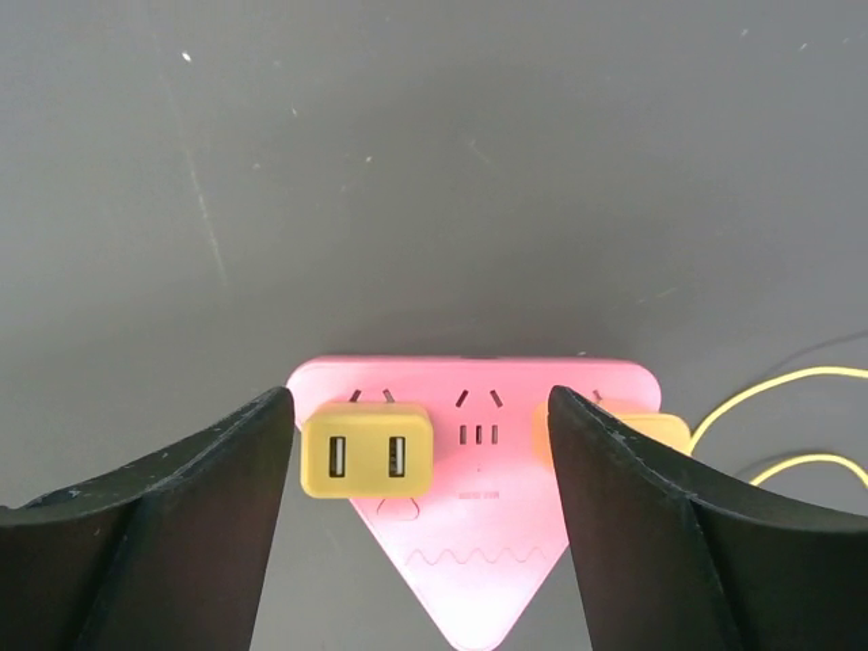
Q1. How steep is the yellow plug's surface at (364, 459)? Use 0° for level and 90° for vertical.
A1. 26°

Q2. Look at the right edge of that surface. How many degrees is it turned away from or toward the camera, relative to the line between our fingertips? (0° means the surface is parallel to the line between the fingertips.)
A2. 2° away

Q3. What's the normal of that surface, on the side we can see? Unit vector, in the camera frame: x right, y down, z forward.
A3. x=0.04, y=-0.27, z=-0.96

